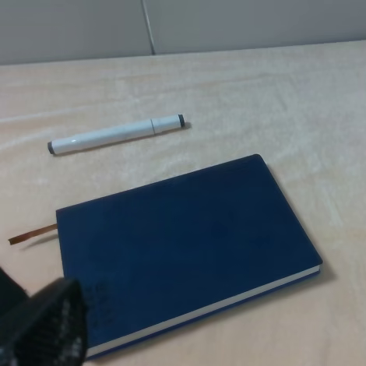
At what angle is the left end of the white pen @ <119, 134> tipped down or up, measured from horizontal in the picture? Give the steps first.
Ends: left <48, 149>; right <184, 120>
Result: 12 degrees down
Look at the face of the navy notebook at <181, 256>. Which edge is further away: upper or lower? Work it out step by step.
Normal (right, down, forward): (-0.13, -0.67, -0.73)
Result: Upper
